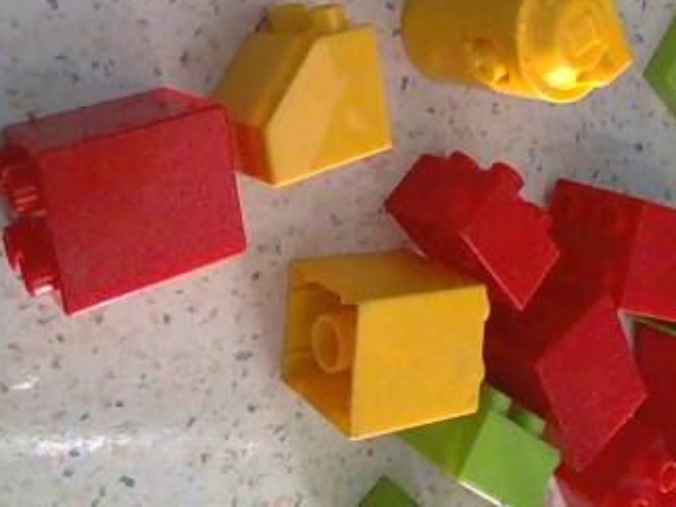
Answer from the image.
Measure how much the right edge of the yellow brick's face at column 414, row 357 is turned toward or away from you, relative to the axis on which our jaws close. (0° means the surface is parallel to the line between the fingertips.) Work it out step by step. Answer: Normal (right, down, forward): [0.53, 0.24, -0.81]
Line between the fingertips: [1.00, 0.00, 0.05]
Result: Away from me by 29°
